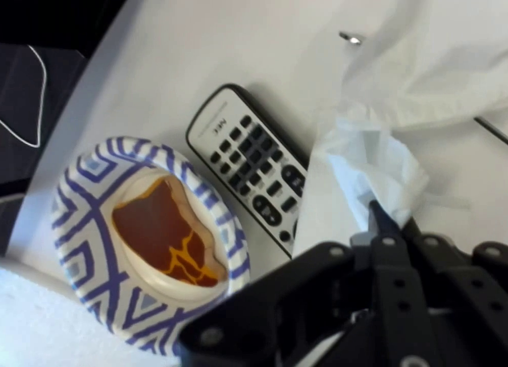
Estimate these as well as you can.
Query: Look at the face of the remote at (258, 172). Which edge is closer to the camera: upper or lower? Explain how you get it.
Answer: Normal (right, down, forward): [-0.46, 0.22, -0.86]
Result: the upper edge
